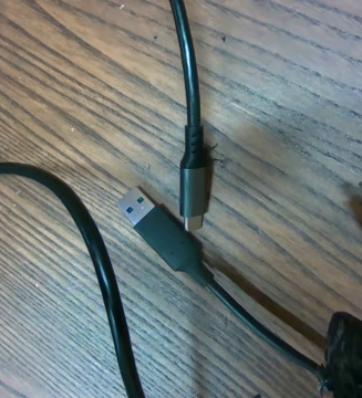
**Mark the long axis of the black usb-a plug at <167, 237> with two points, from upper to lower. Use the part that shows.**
<126, 194> and <209, 282>

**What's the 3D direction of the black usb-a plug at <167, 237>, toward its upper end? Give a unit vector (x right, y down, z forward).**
(-0.69, -0.72, 0.09)

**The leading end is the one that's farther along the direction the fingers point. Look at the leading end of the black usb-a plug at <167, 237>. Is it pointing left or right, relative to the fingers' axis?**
Left.

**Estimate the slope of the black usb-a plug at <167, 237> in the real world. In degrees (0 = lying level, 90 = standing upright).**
1°.

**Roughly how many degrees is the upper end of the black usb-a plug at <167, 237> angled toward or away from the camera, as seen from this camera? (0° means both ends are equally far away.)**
Away by 2°.

